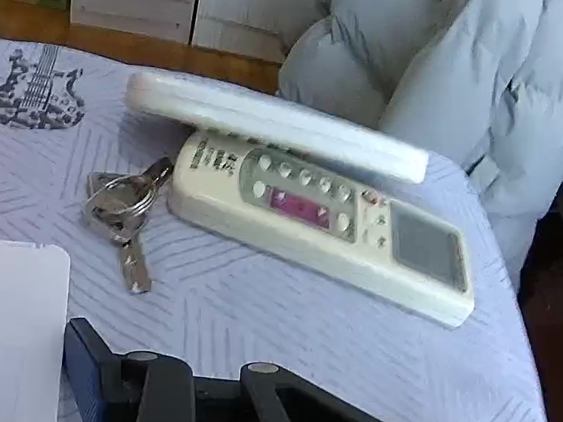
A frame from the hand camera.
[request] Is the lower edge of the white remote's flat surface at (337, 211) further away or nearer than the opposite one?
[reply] nearer
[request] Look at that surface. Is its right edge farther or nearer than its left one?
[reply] farther
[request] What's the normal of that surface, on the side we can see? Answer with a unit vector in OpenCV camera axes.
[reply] [0.35, -0.68, -0.64]
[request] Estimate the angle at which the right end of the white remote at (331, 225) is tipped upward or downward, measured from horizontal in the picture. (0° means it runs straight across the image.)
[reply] down by 24 degrees
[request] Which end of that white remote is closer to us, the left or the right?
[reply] left
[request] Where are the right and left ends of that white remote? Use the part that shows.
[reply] (478, 295) and (176, 161)
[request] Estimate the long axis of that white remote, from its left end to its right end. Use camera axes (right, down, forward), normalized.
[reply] [0.92, 0.37, 0.11]
